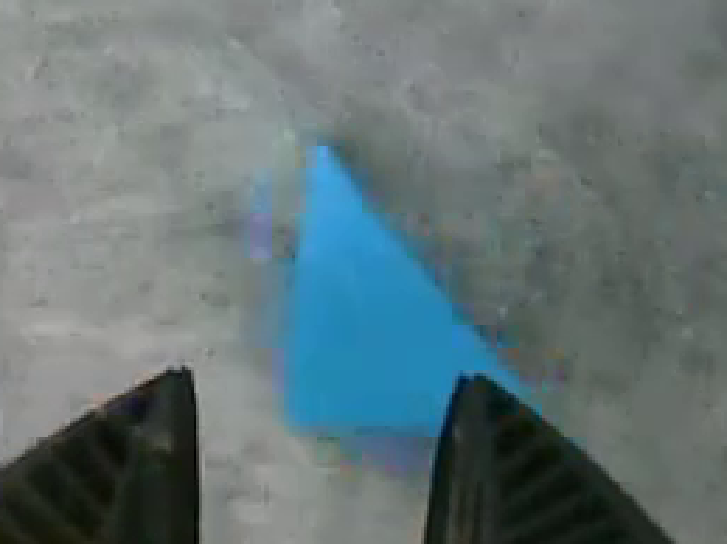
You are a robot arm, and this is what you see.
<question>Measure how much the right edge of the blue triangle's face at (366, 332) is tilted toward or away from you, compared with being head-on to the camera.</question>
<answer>3° away from me</answer>
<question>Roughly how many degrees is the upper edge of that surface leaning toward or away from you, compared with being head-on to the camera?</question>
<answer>5° toward me</answer>
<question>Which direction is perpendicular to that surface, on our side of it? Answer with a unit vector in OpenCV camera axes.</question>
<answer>(0.05, 0.04, -1.00)</answer>
